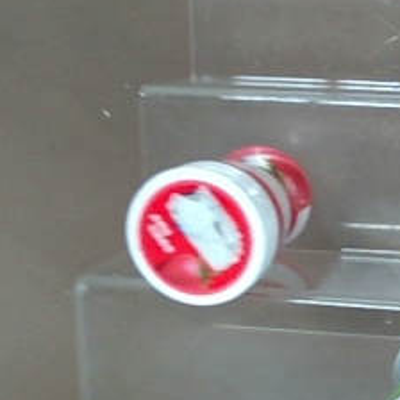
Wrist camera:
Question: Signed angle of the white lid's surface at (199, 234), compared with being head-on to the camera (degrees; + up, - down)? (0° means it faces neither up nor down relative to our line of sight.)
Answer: -15

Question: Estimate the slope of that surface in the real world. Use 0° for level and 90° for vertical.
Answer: 2°

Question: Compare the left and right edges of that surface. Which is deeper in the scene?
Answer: left

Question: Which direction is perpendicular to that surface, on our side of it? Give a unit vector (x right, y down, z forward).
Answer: (-0.35, 0.19, -0.92)

